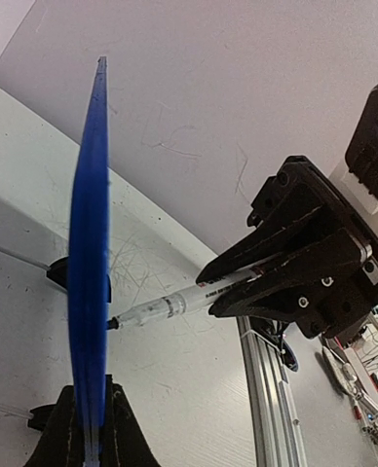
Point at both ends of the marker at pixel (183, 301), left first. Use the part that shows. (107, 328) and (258, 270)
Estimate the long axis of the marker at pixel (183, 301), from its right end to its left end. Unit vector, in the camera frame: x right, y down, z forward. x=-0.76, y=0.19, z=-0.62
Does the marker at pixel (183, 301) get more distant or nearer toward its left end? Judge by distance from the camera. nearer
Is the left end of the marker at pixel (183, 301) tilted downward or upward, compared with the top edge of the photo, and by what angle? 21 degrees down
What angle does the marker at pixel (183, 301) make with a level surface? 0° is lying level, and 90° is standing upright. 28 degrees
